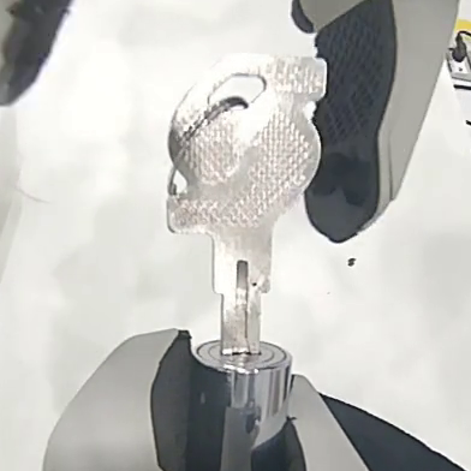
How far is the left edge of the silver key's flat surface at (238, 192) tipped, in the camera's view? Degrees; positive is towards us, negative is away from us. 2
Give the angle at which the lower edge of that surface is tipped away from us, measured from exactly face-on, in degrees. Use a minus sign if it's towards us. 2
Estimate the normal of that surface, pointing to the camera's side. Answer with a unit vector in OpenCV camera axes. x=0.02, y=0.10, z=-0.99
